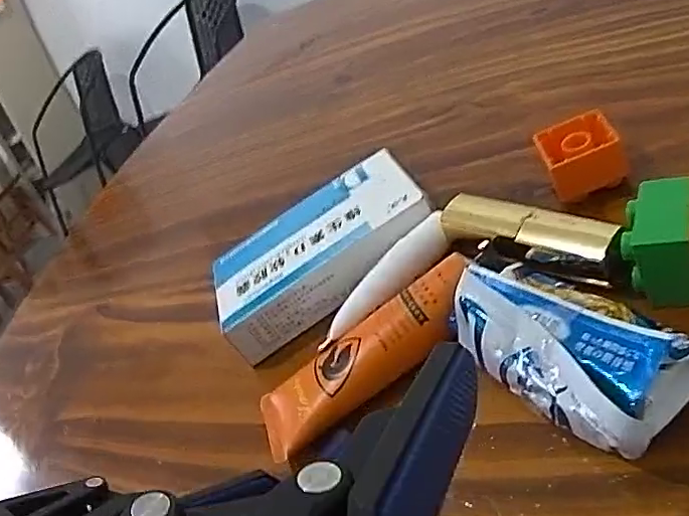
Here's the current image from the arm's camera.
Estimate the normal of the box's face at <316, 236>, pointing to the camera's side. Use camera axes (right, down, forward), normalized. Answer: (-0.48, -0.70, -0.53)
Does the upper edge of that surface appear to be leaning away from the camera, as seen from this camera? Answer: yes
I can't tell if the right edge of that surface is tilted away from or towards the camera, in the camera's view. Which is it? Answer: towards
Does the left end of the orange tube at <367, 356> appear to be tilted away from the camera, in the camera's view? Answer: yes
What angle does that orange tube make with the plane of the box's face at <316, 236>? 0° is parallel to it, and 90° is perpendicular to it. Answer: 7 degrees
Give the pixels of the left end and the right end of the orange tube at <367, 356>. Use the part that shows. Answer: <263, 445> and <473, 268>
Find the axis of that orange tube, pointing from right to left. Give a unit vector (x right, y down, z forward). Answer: (-0.77, 0.62, 0.12)
